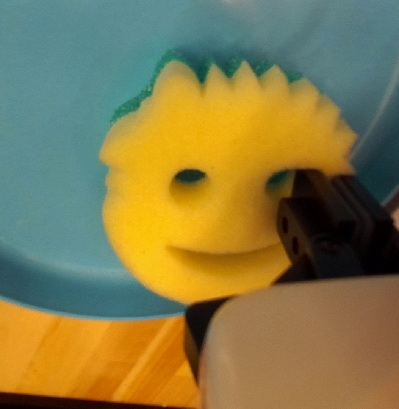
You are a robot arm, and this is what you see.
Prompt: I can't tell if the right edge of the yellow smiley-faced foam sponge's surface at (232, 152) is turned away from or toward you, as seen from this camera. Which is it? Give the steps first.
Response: Normal (right, down, forward): x=0.18, y=0.48, z=-0.86
Result: away from me

